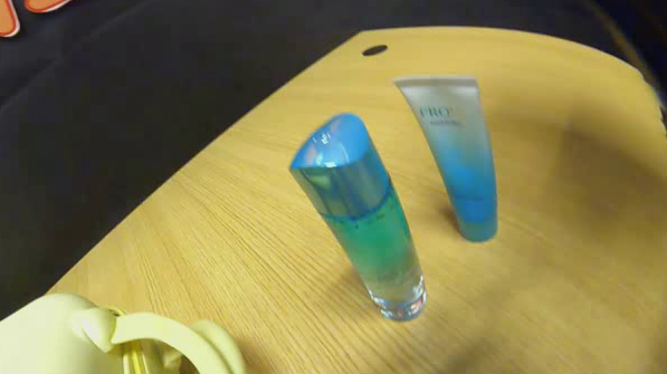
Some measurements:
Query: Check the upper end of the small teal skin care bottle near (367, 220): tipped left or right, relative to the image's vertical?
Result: left
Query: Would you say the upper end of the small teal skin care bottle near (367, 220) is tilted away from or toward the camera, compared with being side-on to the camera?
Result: toward the camera
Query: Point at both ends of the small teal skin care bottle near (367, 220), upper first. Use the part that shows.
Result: (312, 127) and (409, 319)
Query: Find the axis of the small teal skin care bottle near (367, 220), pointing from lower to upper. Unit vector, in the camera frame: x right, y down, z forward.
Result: (-0.40, -0.73, -0.55)
